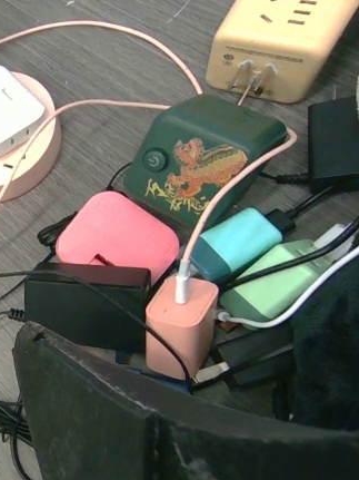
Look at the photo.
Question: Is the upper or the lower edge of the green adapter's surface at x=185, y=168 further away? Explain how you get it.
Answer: Normal (right, down, forward): (-0.36, 0.32, -0.87)
Result: the lower edge

